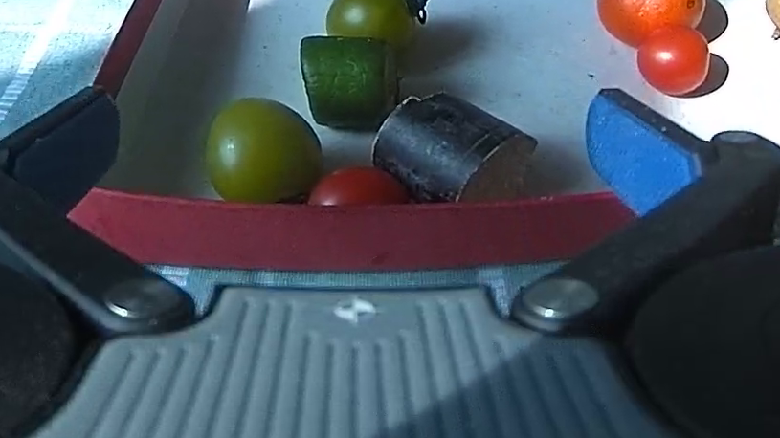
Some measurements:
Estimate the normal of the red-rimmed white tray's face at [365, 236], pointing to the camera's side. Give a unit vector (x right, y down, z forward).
(0.01, 0.80, -0.60)

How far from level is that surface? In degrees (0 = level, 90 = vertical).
86 deg.

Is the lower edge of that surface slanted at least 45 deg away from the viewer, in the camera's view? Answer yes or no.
Yes.

